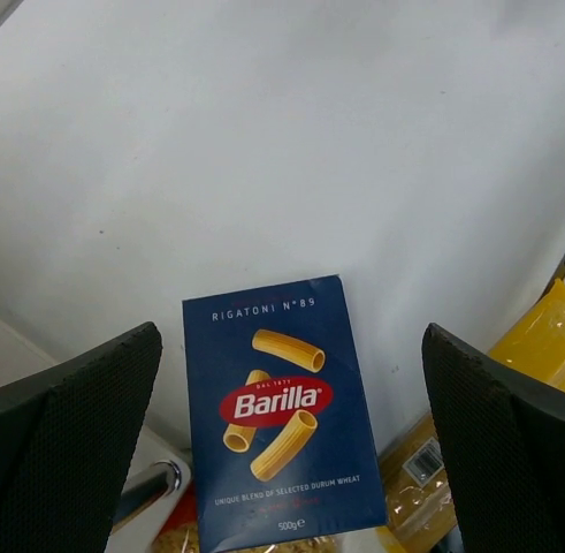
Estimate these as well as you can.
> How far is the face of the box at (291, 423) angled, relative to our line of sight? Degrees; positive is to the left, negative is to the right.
4
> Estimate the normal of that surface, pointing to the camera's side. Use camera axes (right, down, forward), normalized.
[-0.08, -0.38, -0.92]
